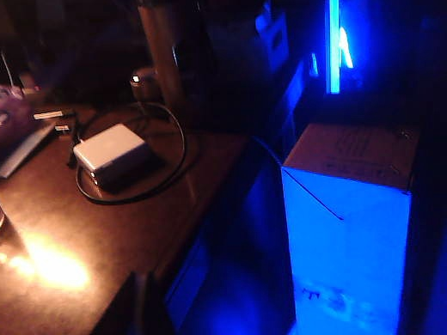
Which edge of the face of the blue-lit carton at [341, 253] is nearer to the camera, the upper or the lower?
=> Upper
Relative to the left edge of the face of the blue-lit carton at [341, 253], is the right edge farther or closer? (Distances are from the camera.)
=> Closer
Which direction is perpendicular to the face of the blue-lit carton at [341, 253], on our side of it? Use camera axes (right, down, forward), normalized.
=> (-0.48, 0.57, -0.67)
